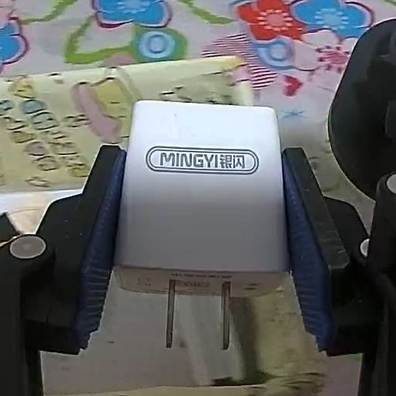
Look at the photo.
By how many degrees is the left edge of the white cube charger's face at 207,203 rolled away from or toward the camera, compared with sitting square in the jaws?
3° toward
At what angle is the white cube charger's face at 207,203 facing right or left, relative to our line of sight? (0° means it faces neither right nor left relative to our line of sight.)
5° right
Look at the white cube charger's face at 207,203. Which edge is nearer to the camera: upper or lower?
lower
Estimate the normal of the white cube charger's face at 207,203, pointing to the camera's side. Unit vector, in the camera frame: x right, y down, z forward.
x=0.06, y=-0.35, z=-0.93
